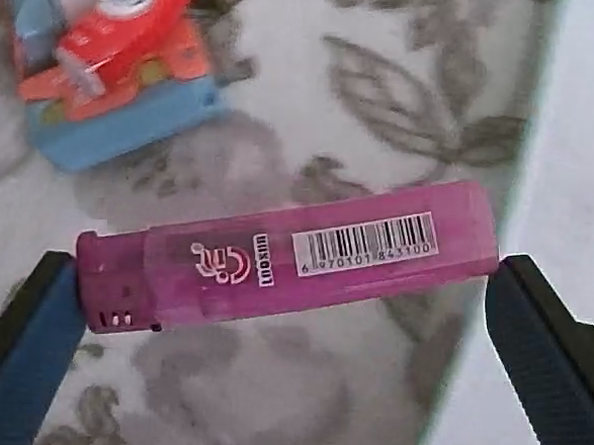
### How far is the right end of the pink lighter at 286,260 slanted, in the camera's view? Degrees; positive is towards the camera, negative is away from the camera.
1

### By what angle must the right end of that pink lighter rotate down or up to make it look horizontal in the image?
turn it down by 9 deg

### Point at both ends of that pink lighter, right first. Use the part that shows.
493,219 and 78,288

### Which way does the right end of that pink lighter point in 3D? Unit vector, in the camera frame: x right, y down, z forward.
[0.99, -0.17, 0.00]

